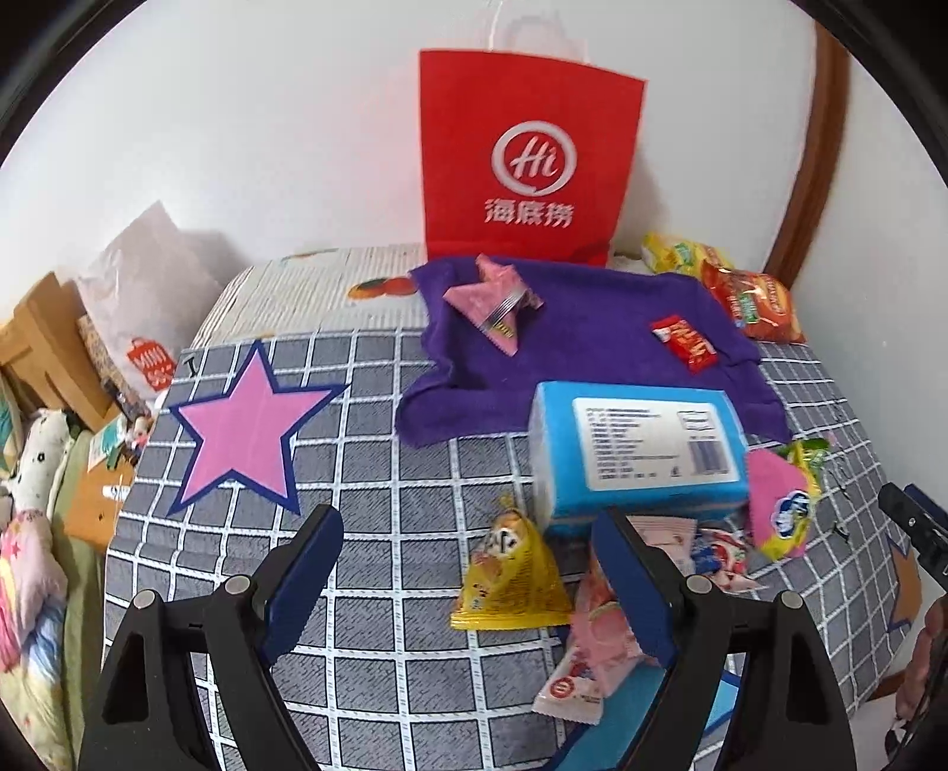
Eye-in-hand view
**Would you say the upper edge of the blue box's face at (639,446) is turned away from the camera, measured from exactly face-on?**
yes

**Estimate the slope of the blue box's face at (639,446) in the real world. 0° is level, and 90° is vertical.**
4 deg

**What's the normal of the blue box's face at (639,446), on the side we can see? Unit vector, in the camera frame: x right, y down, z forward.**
x=0.03, y=-0.63, z=-0.77

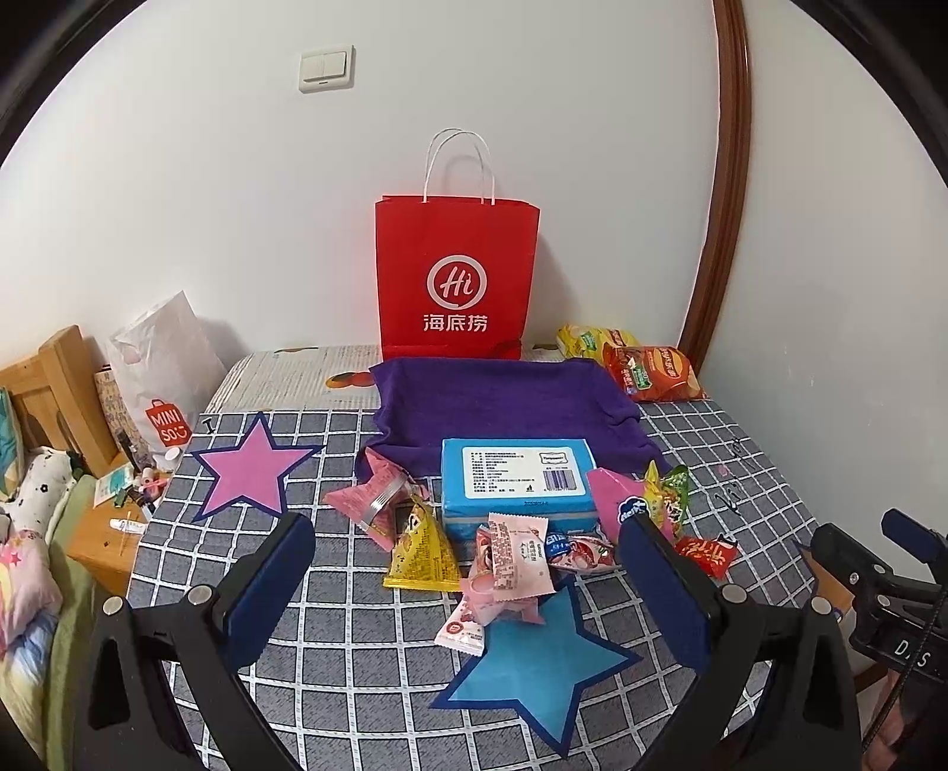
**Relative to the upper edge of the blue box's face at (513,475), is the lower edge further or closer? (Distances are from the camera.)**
closer

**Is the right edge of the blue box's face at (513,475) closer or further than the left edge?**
further

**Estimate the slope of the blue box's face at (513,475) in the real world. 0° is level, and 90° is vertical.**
4 deg

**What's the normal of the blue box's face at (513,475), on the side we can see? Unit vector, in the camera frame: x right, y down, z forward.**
x=0.07, y=-0.81, z=-0.58

